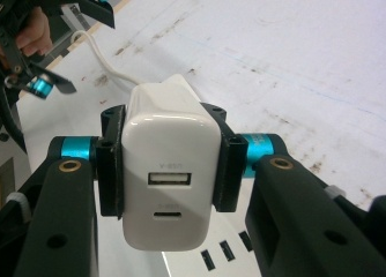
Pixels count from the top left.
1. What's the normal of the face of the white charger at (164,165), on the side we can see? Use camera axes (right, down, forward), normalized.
[0.19, 0.34, -0.92]
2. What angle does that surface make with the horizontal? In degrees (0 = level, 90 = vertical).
61 deg
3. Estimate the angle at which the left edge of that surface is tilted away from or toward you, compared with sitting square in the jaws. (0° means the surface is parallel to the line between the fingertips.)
1 deg away
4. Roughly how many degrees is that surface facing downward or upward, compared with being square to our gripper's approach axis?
2 deg down
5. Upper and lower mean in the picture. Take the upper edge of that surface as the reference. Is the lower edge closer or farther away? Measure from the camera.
farther away
